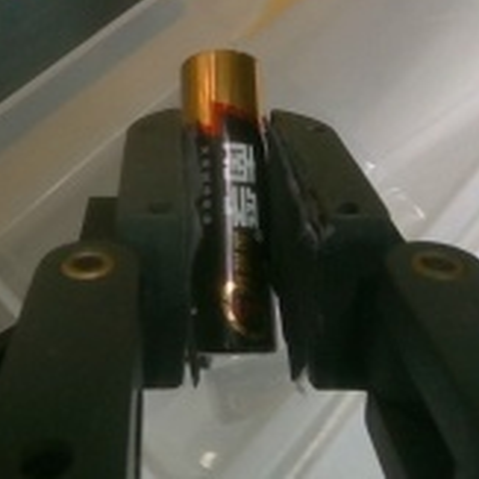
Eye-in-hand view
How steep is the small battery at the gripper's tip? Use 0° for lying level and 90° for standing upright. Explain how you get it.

Ends: upper (219, 50); lower (238, 353)
Axis, lower to upper (right, down, forward): (-0.06, -0.98, 0.17)
Up: (0.25, -0.22, -0.94)
Result: 2 degrees

